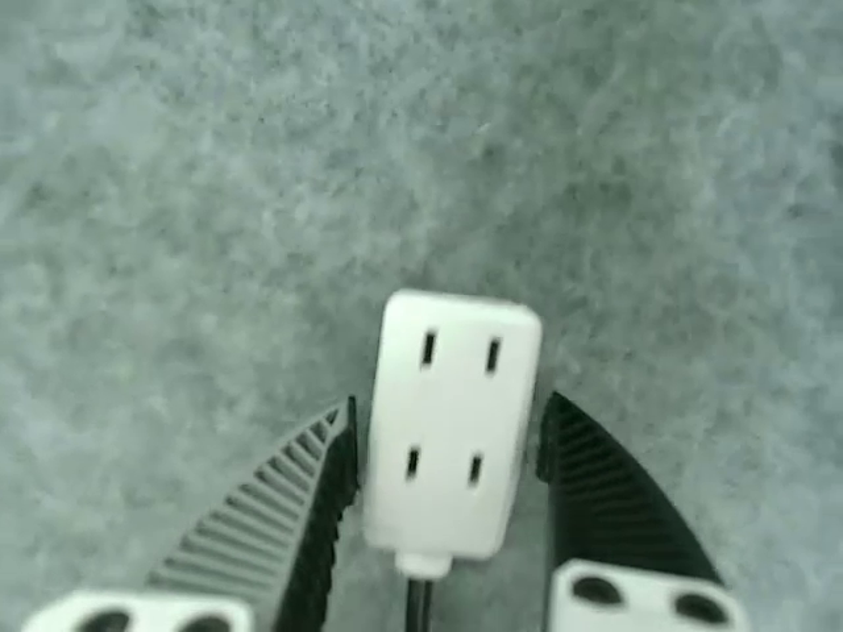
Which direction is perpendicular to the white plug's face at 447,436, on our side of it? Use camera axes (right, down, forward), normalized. (0.00, 0.10, -0.99)
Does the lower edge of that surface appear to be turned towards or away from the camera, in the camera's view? Away from the camera.
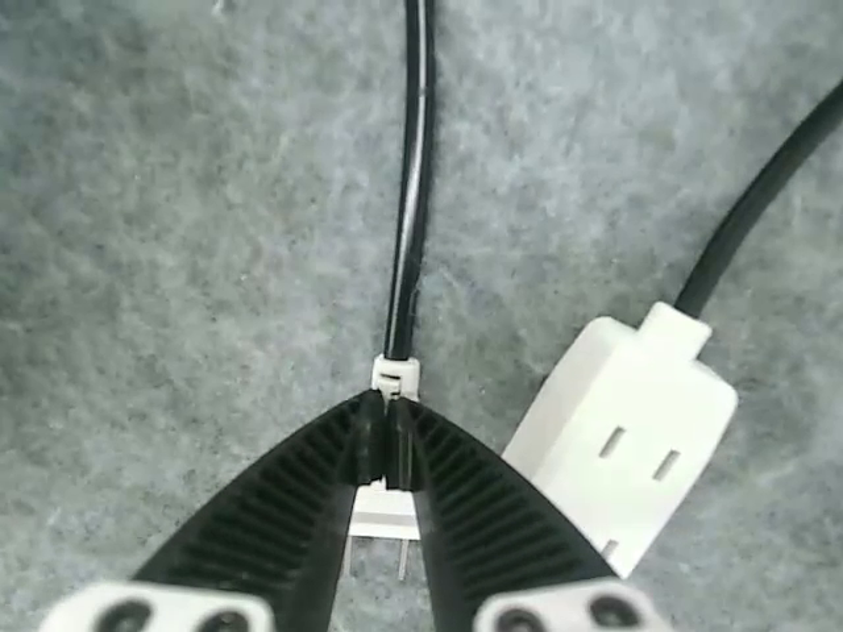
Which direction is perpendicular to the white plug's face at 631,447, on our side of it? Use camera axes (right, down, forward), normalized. (-0.02, 0.27, -0.96)
